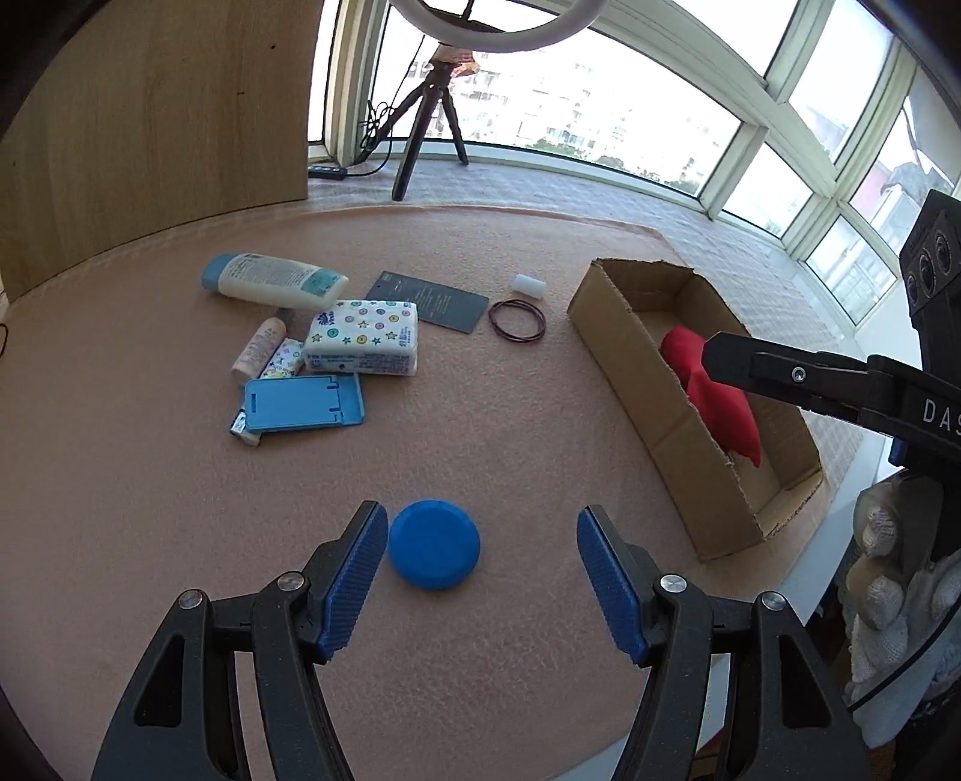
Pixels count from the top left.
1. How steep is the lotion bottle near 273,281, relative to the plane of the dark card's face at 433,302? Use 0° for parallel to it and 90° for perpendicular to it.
7 deg
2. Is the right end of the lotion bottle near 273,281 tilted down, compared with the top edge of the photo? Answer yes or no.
yes
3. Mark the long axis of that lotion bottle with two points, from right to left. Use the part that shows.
345,295 and 201,270
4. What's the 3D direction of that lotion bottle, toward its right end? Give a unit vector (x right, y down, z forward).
(0.96, 0.28, -0.07)
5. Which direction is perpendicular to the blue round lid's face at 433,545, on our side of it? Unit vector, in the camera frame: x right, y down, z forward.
(0.22, -0.57, -0.79)
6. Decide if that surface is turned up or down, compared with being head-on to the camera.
up
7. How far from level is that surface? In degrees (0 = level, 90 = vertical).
1 deg
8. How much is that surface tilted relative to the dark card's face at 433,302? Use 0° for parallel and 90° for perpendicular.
1 deg
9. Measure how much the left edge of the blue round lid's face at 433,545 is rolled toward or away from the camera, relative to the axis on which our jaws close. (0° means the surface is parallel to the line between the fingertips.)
toward the camera by 12 deg
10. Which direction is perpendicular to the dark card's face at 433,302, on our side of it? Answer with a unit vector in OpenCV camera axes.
(0.23, -0.56, -0.79)
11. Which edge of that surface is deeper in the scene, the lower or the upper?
the upper edge
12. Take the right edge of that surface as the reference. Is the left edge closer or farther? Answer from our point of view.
closer
